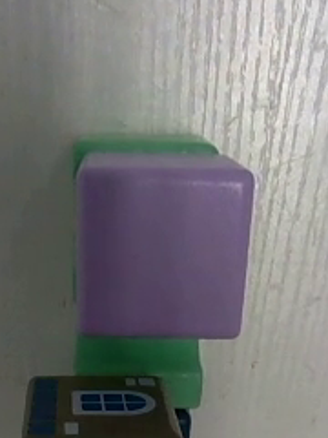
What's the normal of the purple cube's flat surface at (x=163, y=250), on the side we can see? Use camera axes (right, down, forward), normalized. x=0.07, y=0.16, z=-0.98
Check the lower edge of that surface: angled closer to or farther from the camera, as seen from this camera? farther
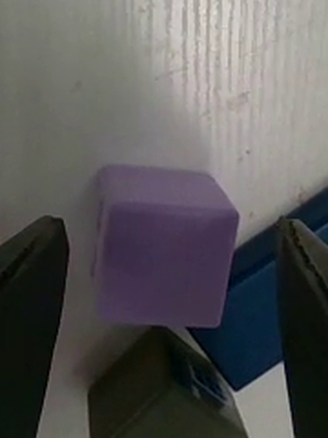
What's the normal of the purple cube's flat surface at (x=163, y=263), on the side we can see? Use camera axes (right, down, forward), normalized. x=0.13, y=0.33, z=-0.93
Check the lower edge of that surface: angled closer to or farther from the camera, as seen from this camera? farther
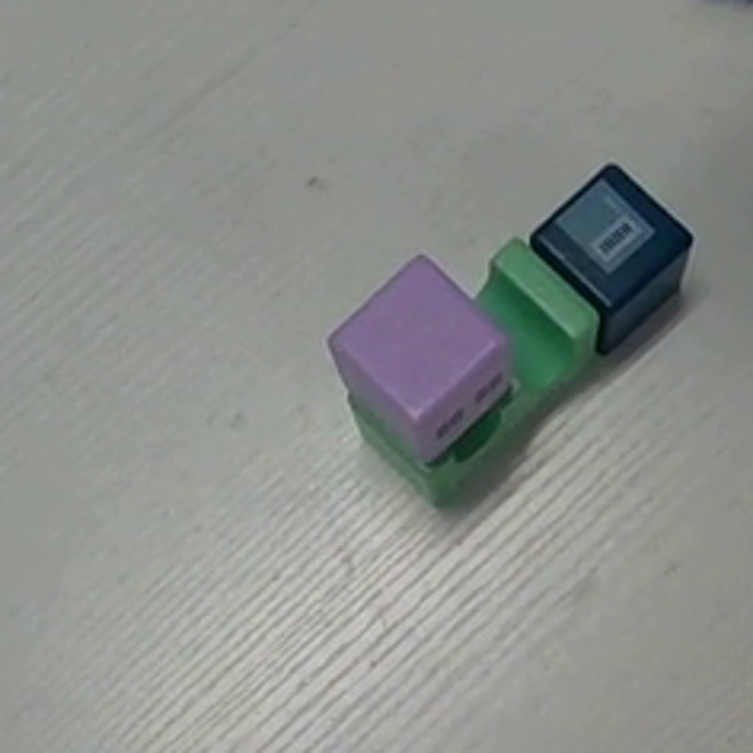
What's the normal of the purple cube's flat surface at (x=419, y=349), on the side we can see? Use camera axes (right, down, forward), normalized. x=-0.14, y=-0.34, z=-0.93
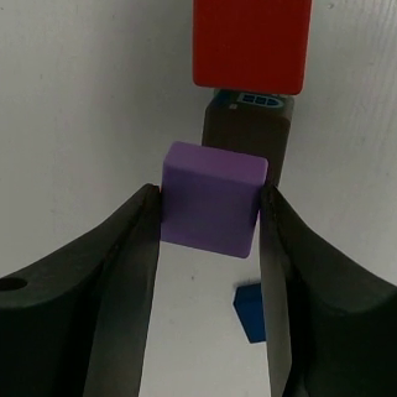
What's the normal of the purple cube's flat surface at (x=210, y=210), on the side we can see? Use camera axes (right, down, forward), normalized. x=-0.18, y=0.53, z=-0.83
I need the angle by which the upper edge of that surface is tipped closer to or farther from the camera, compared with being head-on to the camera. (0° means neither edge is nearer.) closer by 34 deg
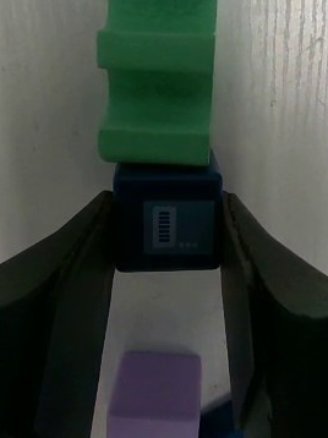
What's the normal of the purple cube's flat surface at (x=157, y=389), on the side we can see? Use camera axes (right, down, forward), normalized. x=0.06, y=-0.91, z=-0.41
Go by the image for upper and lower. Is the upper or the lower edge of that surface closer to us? lower
